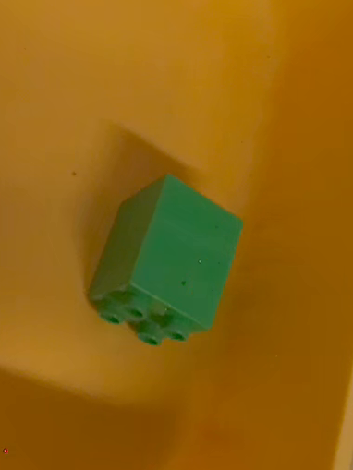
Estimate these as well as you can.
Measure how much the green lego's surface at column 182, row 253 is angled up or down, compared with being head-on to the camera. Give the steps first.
Normal (right, down, forward): x=0.49, y=-0.24, z=-0.84
Result: up by 14°

